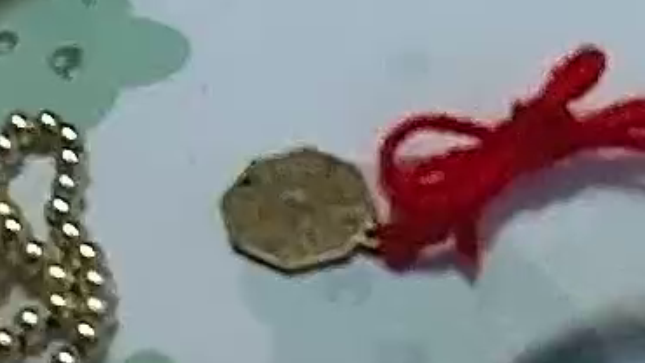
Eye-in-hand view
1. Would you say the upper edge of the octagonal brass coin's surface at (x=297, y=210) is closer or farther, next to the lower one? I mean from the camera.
farther
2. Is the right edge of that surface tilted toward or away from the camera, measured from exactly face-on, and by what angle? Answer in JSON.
{"direction": "toward", "degrees": 3}
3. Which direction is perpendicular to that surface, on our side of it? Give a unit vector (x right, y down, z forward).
x=-0.02, y=-0.64, z=-0.76
